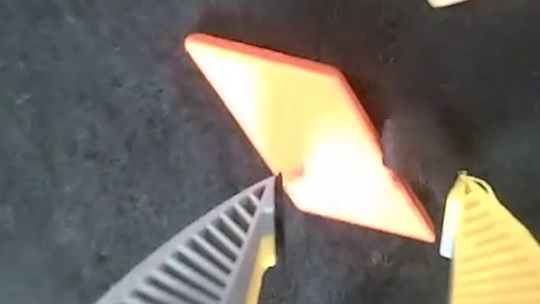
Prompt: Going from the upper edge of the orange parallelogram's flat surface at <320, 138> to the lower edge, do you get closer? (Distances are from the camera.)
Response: Nope.

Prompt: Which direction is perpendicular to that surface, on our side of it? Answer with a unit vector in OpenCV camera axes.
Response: x=-0.16, y=0.51, z=-0.85

